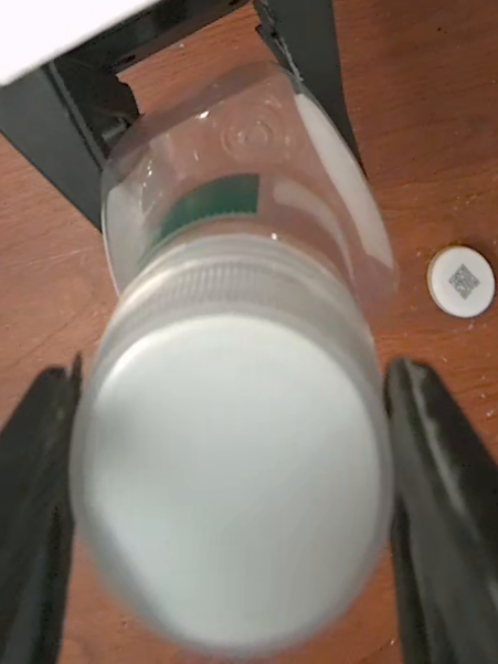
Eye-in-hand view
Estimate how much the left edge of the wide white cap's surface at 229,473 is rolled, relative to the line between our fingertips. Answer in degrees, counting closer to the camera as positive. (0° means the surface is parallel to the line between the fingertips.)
-2
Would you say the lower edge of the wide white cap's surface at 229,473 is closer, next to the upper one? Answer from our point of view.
Nope
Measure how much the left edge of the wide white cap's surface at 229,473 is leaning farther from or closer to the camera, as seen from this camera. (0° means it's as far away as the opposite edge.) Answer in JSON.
{"direction": "farther", "degrees": 4}
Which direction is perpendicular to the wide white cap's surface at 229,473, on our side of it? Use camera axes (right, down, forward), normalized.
(-0.03, 0.35, -0.94)
